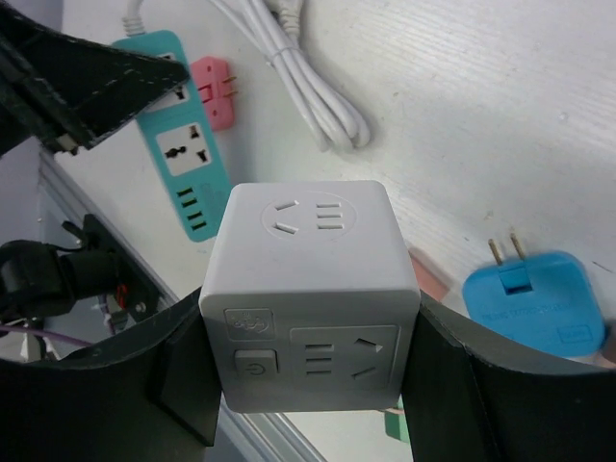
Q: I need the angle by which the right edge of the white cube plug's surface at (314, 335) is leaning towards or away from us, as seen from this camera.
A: 2° away from us
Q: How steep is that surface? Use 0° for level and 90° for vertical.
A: 44°
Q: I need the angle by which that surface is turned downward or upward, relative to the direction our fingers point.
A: 18° upward
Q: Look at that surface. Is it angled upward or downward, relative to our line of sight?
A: downward
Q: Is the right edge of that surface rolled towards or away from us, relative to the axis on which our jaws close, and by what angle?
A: 2° away from us
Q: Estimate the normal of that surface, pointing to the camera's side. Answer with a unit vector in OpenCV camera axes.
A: x=0.01, y=0.53, z=-0.85
